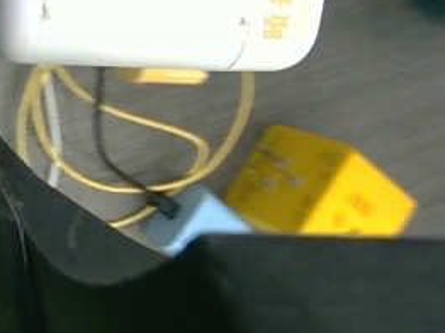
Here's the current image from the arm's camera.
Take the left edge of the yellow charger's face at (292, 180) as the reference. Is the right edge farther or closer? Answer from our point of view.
closer

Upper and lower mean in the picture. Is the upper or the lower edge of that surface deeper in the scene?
upper

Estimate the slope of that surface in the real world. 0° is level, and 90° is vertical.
89°

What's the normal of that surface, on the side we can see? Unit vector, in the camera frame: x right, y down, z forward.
[-0.57, -0.47, -0.67]

